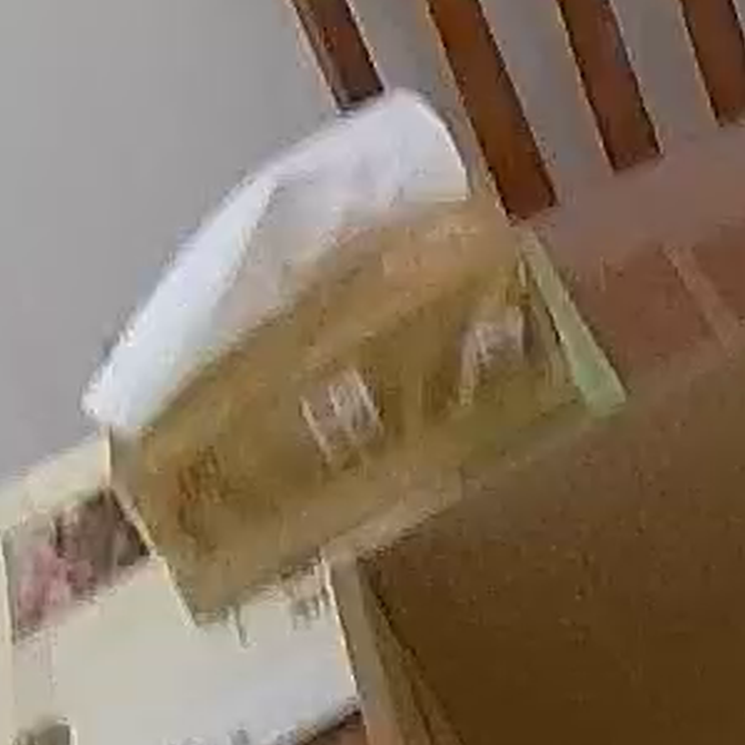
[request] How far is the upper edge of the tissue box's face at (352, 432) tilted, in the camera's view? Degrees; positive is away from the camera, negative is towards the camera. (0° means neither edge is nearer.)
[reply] -23
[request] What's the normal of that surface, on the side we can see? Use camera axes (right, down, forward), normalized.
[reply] x=0.16, y=0.37, z=-0.92
